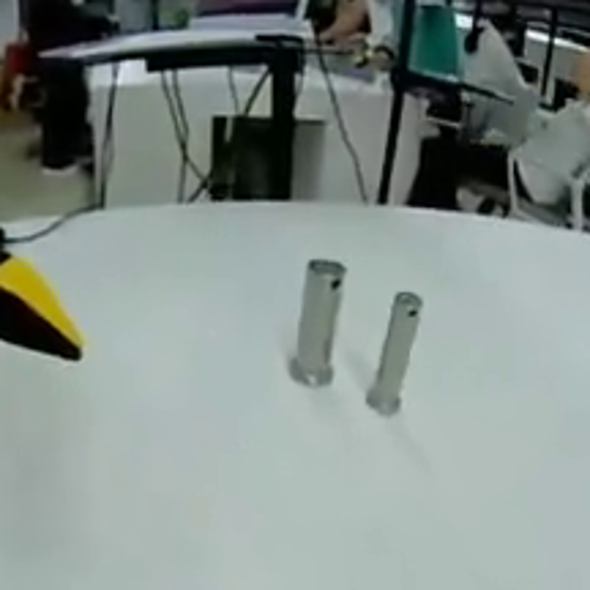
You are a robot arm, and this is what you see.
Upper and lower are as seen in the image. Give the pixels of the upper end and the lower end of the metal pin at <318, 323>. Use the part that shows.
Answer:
<327, 260> and <308, 386>
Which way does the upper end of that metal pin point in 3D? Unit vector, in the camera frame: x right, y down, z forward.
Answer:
x=0.12, y=-0.90, z=-0.42
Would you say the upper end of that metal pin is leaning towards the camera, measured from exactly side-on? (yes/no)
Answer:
Yes.
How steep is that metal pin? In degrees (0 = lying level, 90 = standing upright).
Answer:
89°.
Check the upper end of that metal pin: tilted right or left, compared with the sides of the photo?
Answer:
Right.
